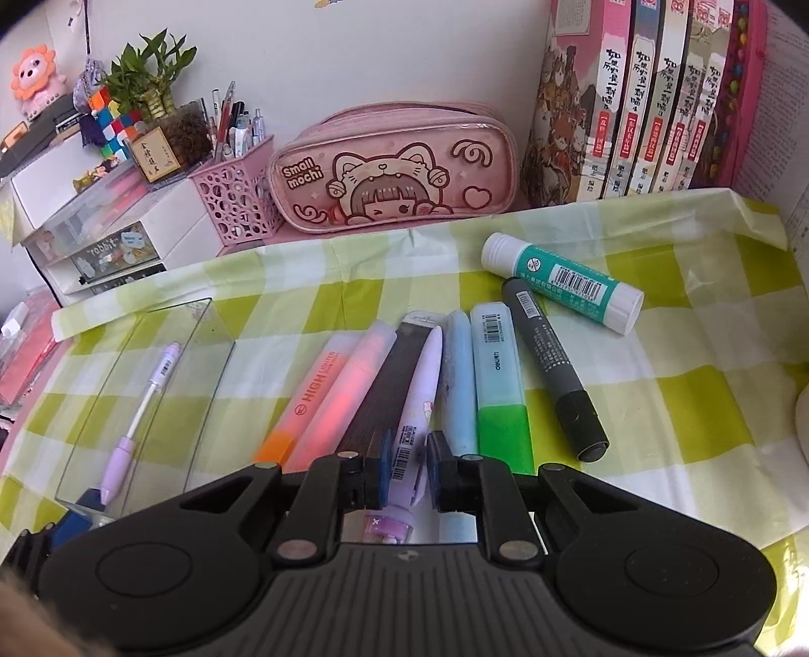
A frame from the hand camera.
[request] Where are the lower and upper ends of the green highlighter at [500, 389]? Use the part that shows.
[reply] [510, 476] and [487, 302]
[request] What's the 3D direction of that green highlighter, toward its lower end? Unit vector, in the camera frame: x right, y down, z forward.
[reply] [-0.05, 0.70, -0.71]
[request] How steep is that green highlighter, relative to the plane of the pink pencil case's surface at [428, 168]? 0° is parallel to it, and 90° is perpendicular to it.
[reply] 86 deg
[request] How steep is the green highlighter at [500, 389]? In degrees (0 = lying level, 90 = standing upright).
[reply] 0 deg
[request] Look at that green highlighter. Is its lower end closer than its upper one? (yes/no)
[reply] yes
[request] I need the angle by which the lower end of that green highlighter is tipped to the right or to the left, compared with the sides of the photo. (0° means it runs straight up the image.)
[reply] to the right by 8 deg
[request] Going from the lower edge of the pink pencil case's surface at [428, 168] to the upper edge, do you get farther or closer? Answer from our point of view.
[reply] closer
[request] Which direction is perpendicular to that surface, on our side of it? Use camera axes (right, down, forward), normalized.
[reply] [-0.02, 0.65, -0.76]
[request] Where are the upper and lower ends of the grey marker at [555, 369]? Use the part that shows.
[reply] [506, 280] and [598, 460]
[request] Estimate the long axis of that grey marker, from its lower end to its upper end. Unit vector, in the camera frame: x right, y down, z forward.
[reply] [-0.15, -0.68, 0.72]
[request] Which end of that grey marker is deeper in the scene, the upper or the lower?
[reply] the upper end
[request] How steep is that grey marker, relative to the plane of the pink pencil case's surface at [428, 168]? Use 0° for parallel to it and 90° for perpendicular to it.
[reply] 80 deg
